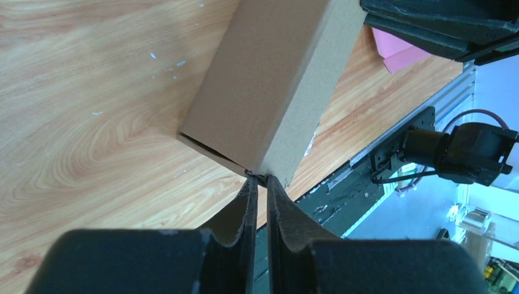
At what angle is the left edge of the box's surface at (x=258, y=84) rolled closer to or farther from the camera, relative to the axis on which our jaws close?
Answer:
Farther from the camera by 43°
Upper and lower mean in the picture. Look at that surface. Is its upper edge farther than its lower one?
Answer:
Yes
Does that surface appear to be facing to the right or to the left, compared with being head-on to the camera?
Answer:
To the left
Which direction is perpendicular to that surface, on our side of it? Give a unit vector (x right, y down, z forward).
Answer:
[-0.68, -0.33, -0.66]
